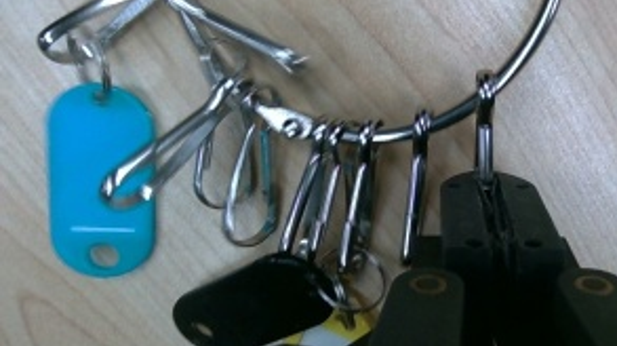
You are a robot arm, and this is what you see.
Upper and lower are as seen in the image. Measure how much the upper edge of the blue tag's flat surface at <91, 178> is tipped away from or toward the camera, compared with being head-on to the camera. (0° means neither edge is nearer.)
13 deg toward the camera
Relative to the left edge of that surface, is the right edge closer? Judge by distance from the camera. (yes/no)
yes
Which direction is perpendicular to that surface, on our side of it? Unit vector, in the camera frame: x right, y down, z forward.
[-0.24, 0.17, -0.96]
